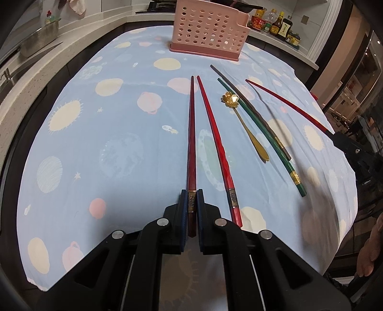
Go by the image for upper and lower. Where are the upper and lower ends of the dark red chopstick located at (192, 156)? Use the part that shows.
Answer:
(192, 76) and (191, 237)
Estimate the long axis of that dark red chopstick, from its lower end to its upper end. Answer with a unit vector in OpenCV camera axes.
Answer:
x=0.00, y=-0.84, z=0.54
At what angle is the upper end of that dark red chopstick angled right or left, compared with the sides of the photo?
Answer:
0 degrees.
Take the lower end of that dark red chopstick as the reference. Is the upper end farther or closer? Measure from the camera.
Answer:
Farther.
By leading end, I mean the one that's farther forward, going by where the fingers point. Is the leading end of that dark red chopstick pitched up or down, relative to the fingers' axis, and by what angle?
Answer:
42 degrees up.
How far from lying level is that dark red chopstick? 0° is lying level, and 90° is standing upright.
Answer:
3 degrees.
